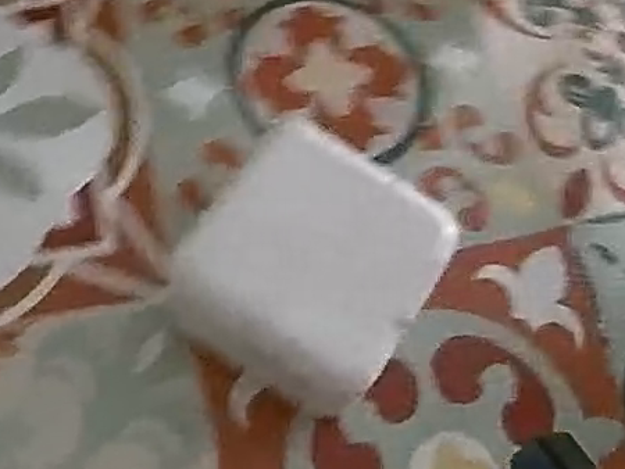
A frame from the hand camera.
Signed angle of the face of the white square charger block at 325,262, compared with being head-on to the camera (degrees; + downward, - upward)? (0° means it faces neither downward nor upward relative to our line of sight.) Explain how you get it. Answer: Normal (right, down, forward): x=0.15, y=-0.39, z=-0.91
Result: -21
